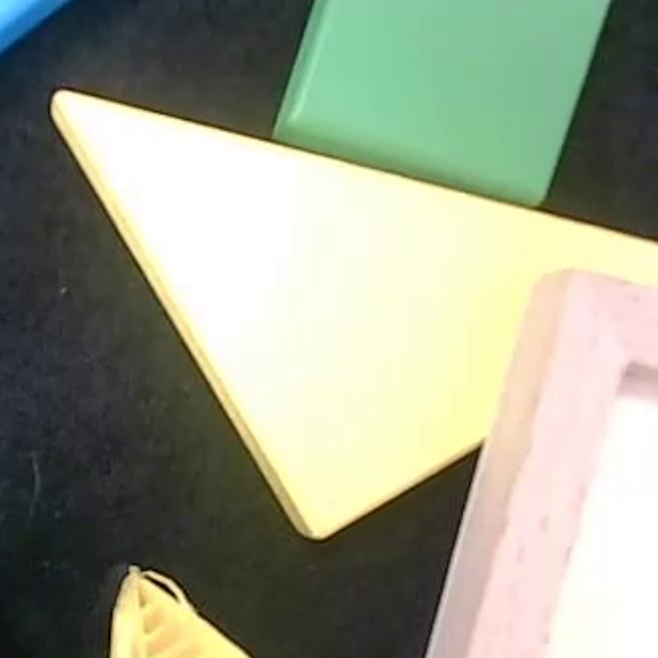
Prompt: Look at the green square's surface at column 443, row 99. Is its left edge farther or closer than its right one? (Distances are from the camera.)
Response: closer

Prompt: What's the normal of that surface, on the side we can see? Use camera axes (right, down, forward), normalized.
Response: x=0.30, y=-0.07, z=-0.95

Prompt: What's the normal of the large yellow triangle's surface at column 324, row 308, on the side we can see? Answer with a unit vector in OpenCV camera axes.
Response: x=0.28, y=-0.08, z=-0.96

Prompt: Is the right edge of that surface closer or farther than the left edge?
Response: farther

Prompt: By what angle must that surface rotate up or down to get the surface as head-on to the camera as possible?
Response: turn it 6 degrees down

